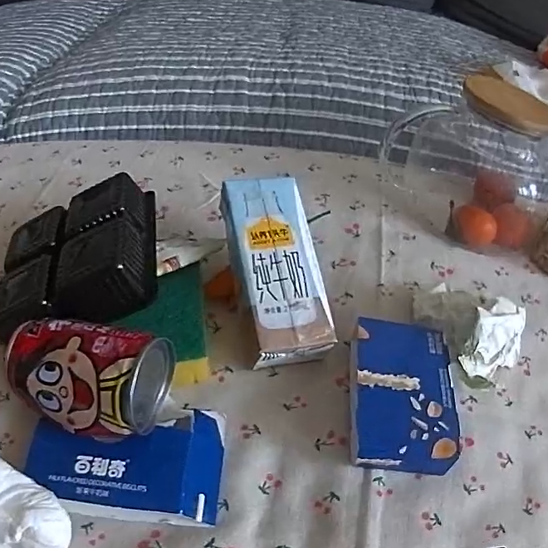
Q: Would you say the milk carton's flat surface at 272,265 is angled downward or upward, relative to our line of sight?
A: up
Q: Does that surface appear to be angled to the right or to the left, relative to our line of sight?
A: right
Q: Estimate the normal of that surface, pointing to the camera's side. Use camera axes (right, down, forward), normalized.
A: (0.15, -0.44, -0.88)
